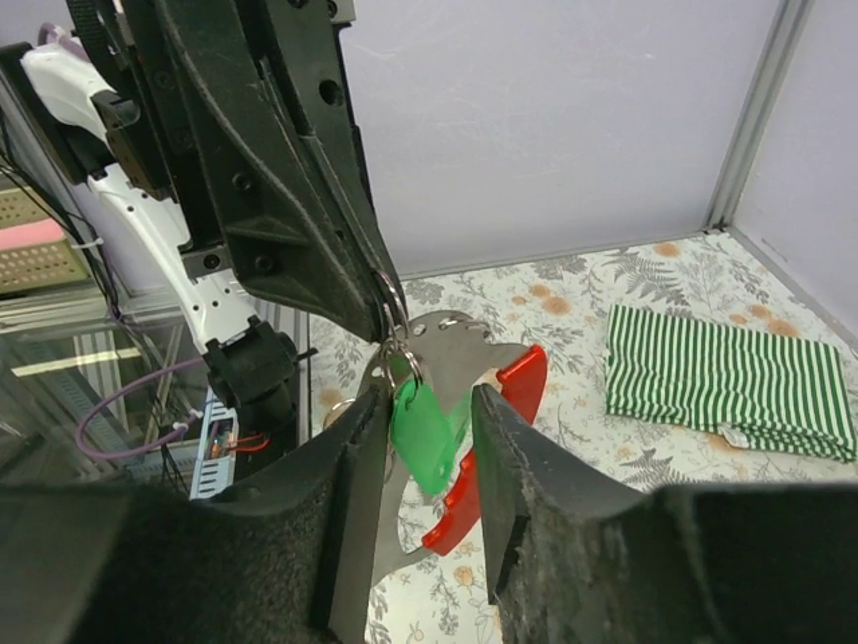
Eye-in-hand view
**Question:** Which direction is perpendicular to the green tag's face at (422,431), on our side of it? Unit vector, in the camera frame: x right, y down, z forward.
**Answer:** x=0.29, y=0.33, z=-0.90

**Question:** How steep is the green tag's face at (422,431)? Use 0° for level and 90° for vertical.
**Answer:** 70°

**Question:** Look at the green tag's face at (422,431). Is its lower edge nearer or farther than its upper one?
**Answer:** farther

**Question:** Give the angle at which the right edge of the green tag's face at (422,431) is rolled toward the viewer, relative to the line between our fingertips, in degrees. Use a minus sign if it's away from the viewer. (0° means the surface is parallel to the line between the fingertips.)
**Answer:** -18

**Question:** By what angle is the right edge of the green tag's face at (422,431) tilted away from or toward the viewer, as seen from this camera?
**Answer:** away by 19°

